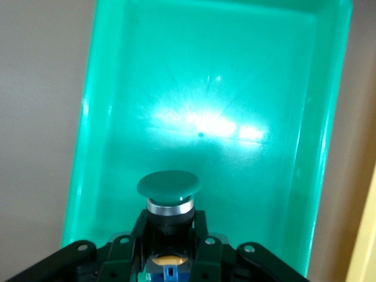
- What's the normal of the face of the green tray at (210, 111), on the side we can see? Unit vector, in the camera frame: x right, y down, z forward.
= (-0.05, 0.01, -1.00)
